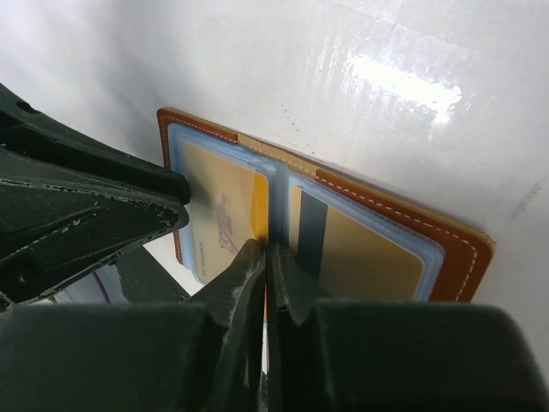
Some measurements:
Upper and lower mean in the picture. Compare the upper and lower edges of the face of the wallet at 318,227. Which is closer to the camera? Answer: upper
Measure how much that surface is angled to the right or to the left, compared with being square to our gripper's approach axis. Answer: left by 41 degrees
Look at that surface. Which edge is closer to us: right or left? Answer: right
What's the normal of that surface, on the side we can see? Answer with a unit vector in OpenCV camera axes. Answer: (-0.64, 0.39, -0.67)
